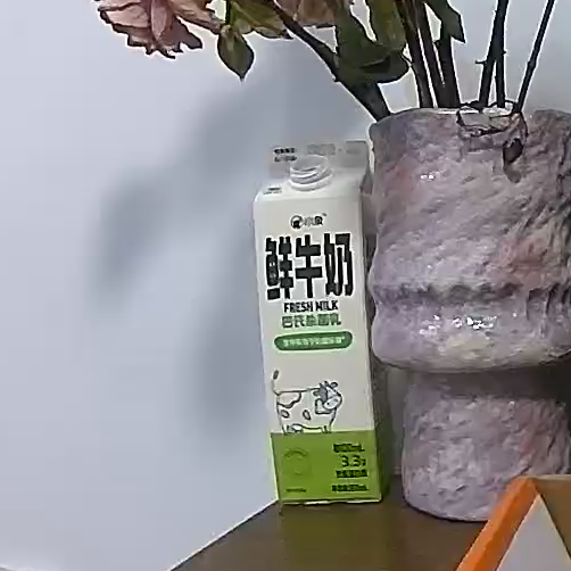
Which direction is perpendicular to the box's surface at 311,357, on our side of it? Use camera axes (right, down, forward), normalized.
[-0.29, 0.06, -0.95]

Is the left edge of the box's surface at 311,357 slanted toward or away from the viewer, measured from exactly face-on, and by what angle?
away by 15°

